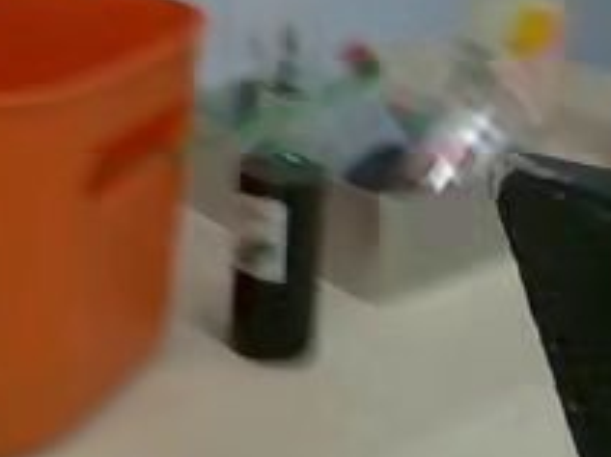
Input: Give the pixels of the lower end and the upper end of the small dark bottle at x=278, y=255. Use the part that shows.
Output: x=269, y=361 and x=286, y=150
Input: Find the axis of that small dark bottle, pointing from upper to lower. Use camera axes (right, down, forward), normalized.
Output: x=-0.09, y=0.92, z=0.38
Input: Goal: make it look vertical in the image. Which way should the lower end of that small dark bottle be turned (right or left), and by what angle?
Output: Turn it 5 degrees right.
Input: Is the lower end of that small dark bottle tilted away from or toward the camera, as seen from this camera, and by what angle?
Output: 24 degrees away from the camera.
